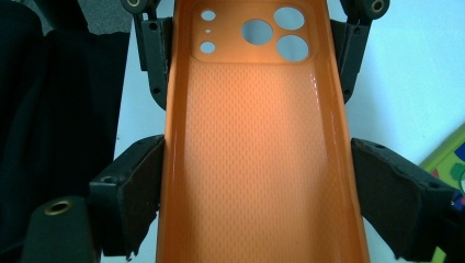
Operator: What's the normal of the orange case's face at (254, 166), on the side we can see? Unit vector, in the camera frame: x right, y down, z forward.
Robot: [0.02, -0.33, -0.94]
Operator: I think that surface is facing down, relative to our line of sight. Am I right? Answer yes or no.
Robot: no
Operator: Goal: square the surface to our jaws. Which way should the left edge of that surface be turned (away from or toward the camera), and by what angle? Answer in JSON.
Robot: {"turn": "away", "degrees": 1}
